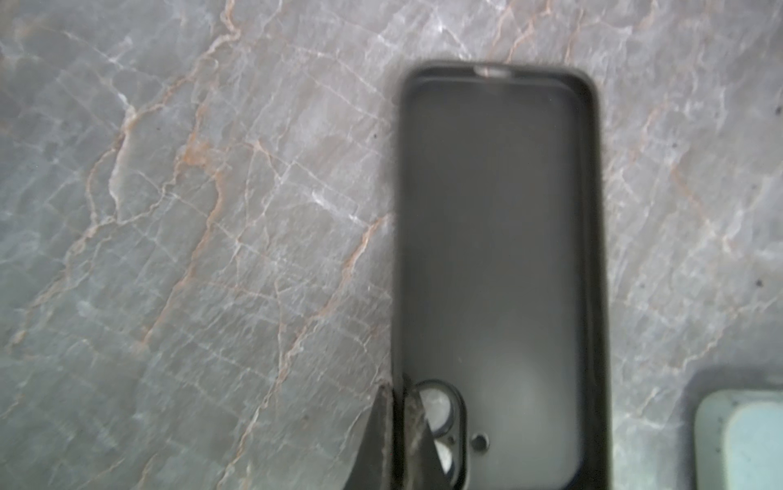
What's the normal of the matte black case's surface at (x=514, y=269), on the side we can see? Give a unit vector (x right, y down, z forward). x=0.00, y=-0.05, z=-1.00
